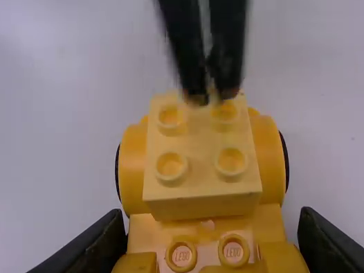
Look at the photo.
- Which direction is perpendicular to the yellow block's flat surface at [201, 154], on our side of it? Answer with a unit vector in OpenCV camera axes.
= [-0.14, -0.43, -0.89]
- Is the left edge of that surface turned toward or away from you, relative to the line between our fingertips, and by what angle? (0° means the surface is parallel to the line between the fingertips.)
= Away from me by 2°.
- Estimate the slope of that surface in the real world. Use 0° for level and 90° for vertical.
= 5°.
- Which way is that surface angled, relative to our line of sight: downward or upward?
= Upward.
